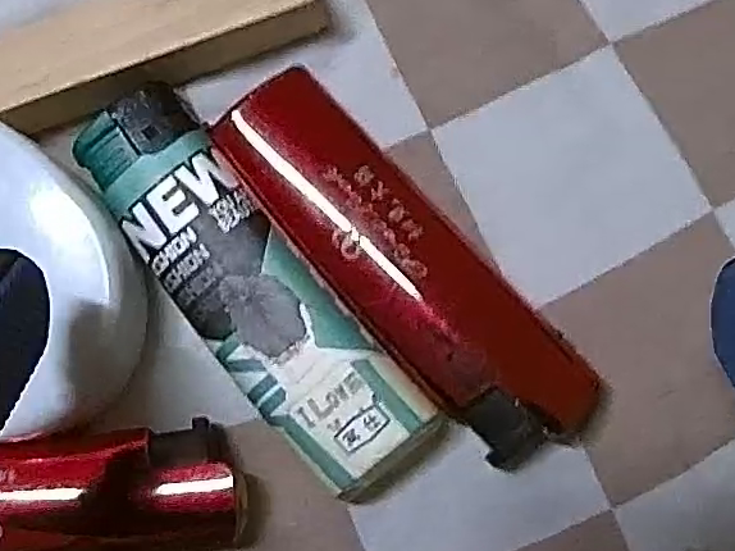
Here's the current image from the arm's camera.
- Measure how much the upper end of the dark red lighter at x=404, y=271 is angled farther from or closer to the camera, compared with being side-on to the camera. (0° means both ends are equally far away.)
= 11 deg farther.
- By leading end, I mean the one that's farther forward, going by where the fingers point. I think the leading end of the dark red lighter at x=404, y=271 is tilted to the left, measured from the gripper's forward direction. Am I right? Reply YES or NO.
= YES
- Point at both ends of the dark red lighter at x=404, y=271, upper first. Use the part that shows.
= x=248, y=93 and x=567, y=441
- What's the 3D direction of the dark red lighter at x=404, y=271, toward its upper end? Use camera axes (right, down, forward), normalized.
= [-0.64, -0.74, 0.21]
